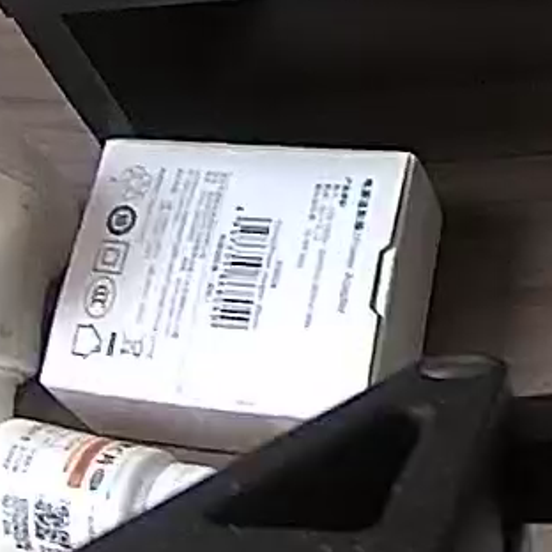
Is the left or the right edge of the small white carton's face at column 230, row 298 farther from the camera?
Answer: Left
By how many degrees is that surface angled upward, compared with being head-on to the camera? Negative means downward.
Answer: 29
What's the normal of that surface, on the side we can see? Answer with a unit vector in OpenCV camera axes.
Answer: x=-0.36, y=-0.46, z=-0.81
